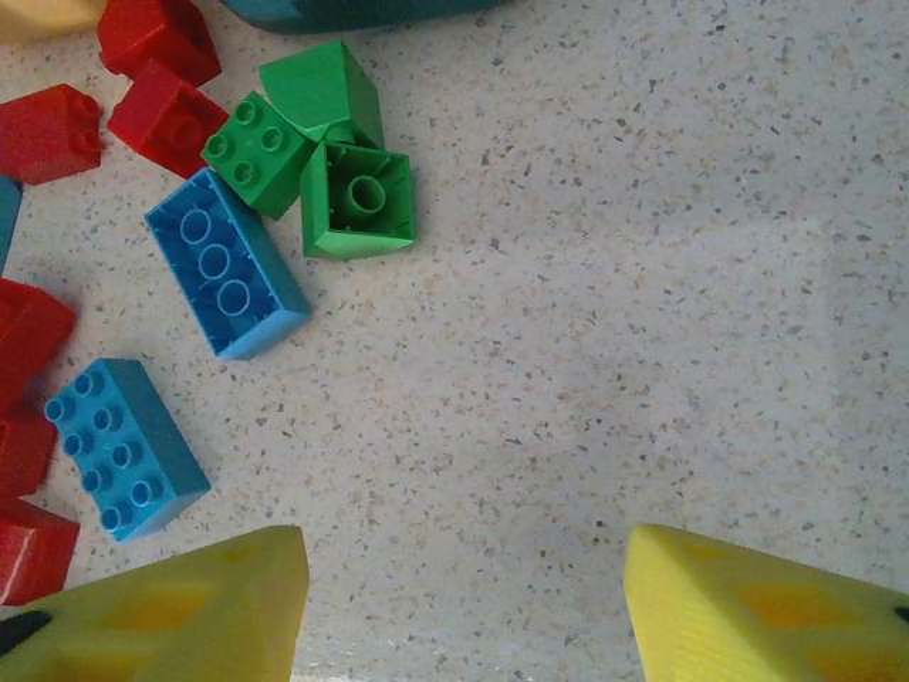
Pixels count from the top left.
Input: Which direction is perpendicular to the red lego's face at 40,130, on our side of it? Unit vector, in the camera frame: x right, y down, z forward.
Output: (-0.25, -0.06, -0.97)
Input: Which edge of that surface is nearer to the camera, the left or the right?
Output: right
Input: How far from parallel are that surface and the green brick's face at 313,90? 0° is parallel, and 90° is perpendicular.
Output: 1 degree
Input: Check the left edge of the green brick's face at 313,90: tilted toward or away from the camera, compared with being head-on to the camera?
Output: away
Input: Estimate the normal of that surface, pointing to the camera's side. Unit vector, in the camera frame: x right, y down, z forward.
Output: (-0.24, -0.06, -0.97)
